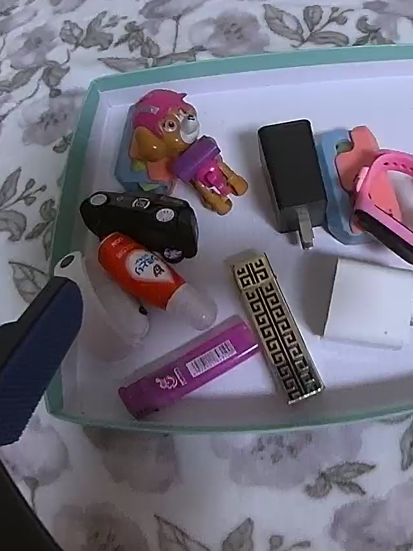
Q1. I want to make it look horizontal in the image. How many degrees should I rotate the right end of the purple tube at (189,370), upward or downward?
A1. turn it 32° down

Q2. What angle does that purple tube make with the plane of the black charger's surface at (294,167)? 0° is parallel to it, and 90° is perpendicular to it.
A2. 1°

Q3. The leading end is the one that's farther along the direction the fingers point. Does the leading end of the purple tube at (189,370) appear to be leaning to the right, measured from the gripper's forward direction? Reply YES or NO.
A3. YES

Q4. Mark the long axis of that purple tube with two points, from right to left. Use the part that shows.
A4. (251,329) and (126,408)

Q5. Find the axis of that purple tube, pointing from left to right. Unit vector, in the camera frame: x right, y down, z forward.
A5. x=0.83, y=-0.56, z=0.02

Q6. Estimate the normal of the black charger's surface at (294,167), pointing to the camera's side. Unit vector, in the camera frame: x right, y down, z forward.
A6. x=-0.12, y=-0.19, z=-0.97

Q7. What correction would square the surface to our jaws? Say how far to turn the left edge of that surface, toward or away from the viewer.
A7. turn it 2° toward the viewer

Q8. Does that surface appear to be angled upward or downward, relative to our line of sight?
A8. up

